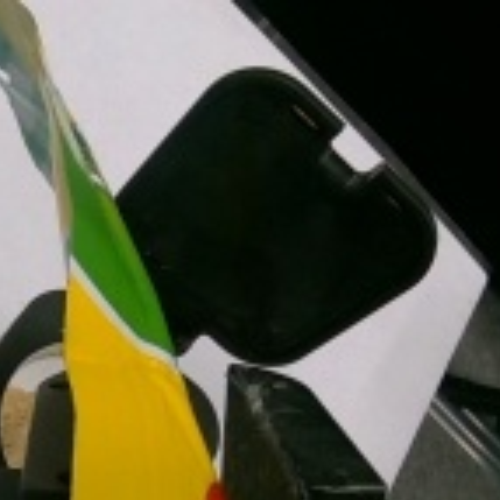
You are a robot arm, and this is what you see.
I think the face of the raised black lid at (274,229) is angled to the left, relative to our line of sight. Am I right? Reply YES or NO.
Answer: YES
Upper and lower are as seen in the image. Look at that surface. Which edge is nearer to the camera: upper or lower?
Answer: Upper.
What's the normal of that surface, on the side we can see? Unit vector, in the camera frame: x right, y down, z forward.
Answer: [-0.27, 0.48, -0.83]
